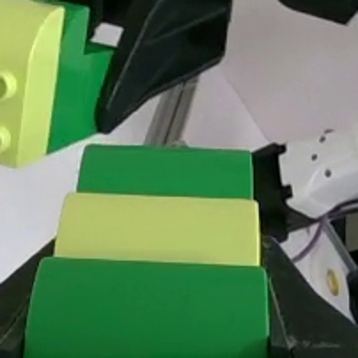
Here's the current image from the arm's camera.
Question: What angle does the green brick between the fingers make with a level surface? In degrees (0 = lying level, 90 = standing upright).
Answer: 56°

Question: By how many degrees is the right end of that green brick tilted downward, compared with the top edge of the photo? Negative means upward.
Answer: 2

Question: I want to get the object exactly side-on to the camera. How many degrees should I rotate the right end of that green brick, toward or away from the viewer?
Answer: turn it 3° away from the viewer

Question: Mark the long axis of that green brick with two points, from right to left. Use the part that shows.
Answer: (253, 177) and (78, 170)

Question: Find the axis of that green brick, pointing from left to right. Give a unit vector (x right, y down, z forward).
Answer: x=1.00, y=0.04, z=-0.03

